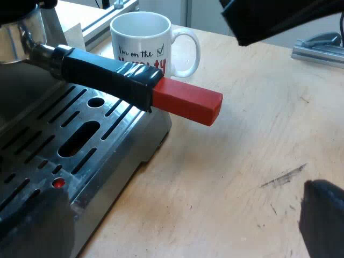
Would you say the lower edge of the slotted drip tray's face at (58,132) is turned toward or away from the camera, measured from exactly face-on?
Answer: Toward.
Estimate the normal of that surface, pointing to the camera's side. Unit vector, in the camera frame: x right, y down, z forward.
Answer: [0.01, -0.75, -0.66]
